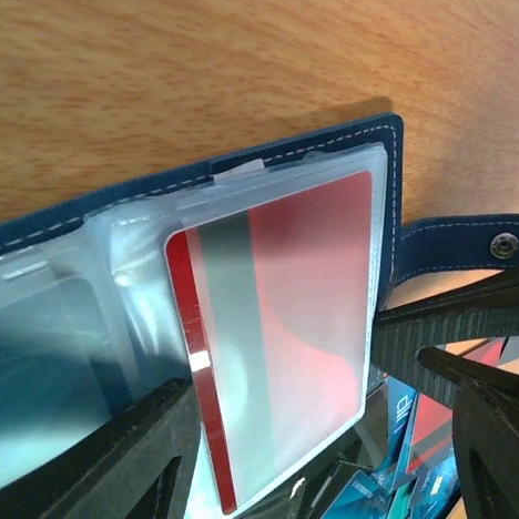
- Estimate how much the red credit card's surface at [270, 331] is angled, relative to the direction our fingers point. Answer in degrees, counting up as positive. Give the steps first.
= Normal (right, down, forward): (0.59, 0.35, -0.73)
Fingers: (0.15, -0.46, 0.88)
Result: -1
